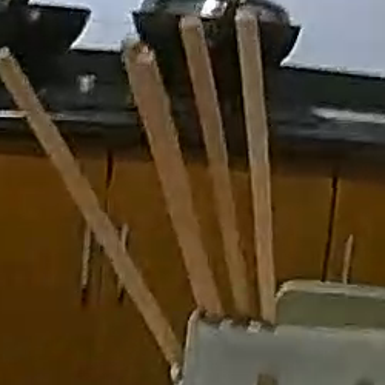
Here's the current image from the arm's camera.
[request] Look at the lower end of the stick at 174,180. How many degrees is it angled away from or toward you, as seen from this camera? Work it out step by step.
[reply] Ends: lower 211,318; upper 134,42
Axis, upper to lower (right, down, forward): x=0.21, y=0.83, z=0.52
Result: 31° away
